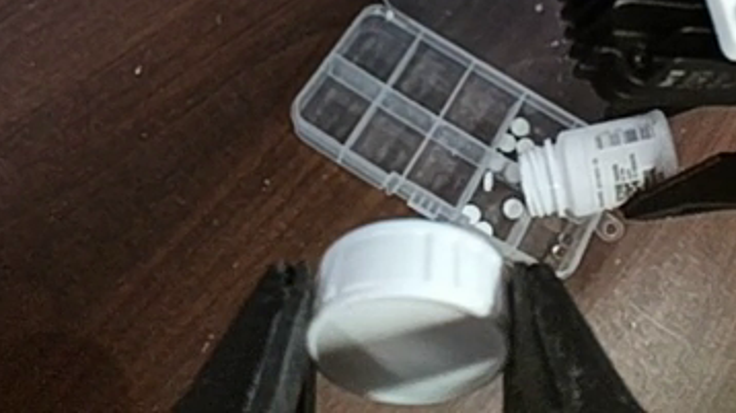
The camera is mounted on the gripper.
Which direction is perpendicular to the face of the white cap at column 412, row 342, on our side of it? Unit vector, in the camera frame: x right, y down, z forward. (-0.09, 0.67, -0.74)
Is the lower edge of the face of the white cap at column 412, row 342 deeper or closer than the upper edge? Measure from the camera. Deeper
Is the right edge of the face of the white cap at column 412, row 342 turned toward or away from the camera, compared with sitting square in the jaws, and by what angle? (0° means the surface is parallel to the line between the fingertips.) Toward by 2 degrees
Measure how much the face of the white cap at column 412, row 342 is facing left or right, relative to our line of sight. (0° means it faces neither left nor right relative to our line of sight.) Left by 4 degrees
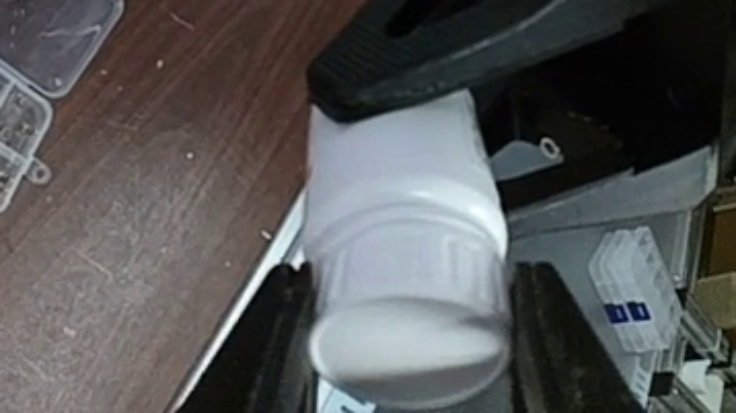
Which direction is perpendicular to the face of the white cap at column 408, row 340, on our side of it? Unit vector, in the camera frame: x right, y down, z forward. (-0.10, 0.58, -0.81)
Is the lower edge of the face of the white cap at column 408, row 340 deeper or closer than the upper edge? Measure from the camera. Deeper
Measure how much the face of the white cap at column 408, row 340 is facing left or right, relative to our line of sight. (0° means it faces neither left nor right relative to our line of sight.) Left by 4 degrees
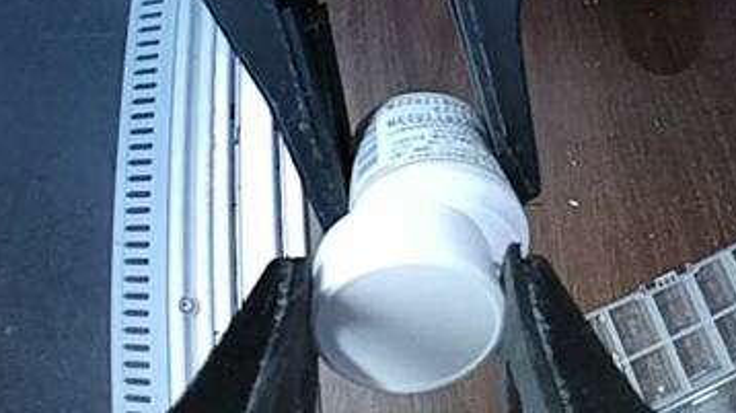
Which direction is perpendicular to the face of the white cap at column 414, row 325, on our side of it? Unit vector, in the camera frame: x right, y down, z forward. (-0.02, 0.49, -0.87)
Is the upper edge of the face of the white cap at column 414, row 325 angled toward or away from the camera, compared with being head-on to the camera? Toward
